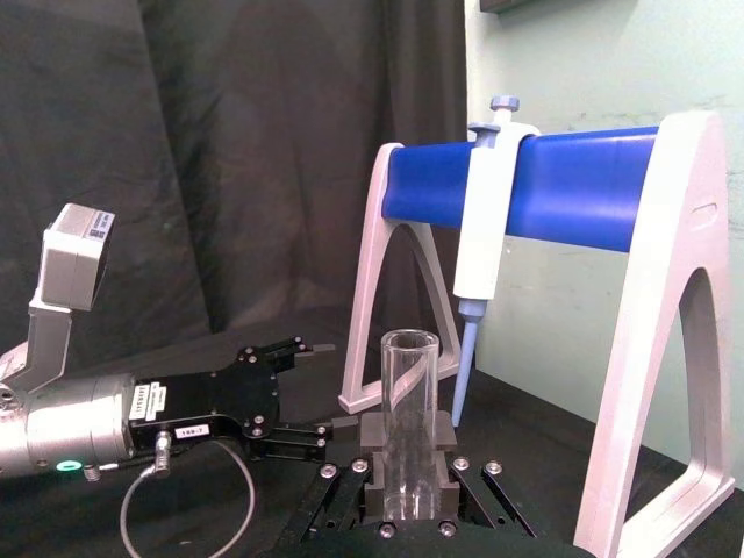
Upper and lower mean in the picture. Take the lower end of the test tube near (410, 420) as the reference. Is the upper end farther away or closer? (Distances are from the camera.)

Closer

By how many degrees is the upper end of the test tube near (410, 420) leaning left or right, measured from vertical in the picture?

Left by 2°

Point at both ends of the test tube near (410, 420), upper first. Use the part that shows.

(408, 329) and (413, 520)

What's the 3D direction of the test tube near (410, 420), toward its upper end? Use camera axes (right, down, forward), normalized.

(-0.04, -0.99, -0.10)

